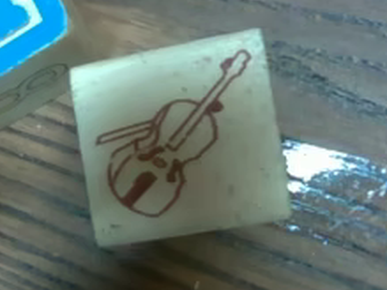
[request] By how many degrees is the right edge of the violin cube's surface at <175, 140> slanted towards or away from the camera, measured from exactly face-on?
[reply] Towards the camera by 2 deg
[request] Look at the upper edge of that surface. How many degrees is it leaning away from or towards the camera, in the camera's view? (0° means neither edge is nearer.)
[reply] Away from the camera by 6 deg
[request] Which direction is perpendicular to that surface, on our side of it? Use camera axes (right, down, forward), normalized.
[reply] [0.00, -0.10, -1.00]
